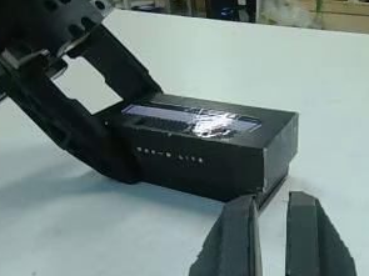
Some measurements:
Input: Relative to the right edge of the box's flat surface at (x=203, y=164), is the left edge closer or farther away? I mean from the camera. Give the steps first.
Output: Normal (right, down, forward): (-0.58, 0.28, -0.77)
Result: Farther away
